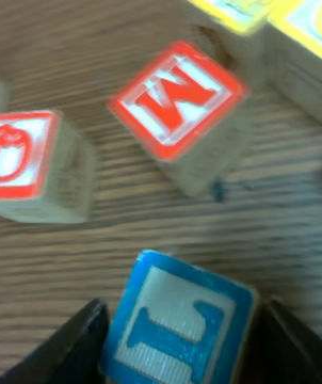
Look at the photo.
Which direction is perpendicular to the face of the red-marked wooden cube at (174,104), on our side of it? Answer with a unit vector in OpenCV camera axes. [-0.29, -0.28, -0.92]
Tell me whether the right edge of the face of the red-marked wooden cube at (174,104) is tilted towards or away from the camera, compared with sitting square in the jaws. Towards the camera.
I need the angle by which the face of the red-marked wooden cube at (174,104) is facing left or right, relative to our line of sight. 17 degrees left.
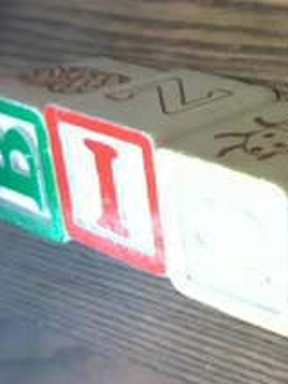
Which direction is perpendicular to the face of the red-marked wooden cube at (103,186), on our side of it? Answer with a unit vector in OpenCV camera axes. [-0.79, 0.34, -0.51]
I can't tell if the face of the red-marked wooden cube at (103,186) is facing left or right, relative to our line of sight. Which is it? Left.
